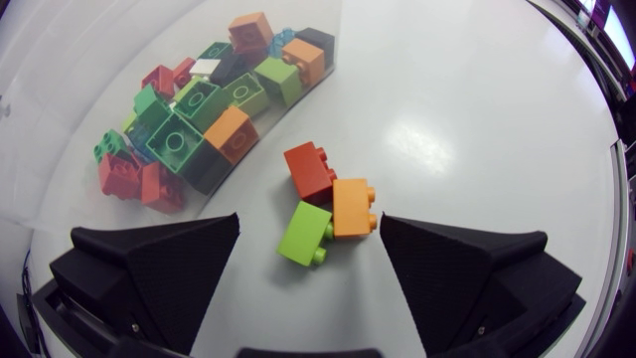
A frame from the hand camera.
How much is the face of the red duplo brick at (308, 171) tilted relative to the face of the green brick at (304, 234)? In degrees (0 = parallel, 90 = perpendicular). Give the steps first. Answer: Normal (right, down, forward): (-0.08, -0.34, -0.94)
Other normal: (-0.08, -0.34, -0.94)
Result: 0 deg.
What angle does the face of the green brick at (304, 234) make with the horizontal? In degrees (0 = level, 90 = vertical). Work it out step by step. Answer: Normal (right, down, forward): (-0.08, -0.34, -0.94)
Up: (-0.10, -0.35, -0.93)
Result: 1 deg.
